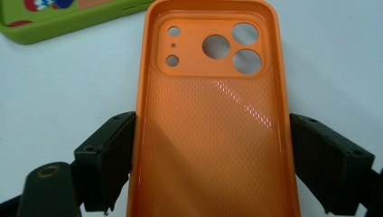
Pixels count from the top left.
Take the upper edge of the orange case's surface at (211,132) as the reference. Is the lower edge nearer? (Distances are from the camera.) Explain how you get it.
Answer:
Normal (right, down, forward): (-0.01, -0.30, -0.95)
Result: Yes
